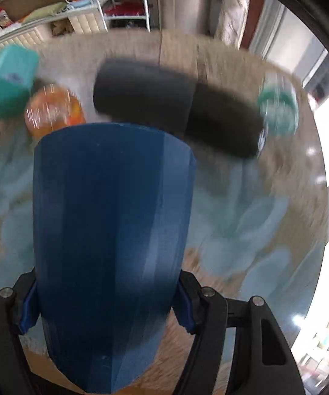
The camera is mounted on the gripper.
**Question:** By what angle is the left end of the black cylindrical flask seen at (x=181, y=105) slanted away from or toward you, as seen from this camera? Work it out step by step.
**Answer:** Ends: left (x=94, y=84); right (x=262, y=144)
Axis, right to left (right, down, forward): [-0.94, -0.33, -0.13]
Result: 5 degrees toward

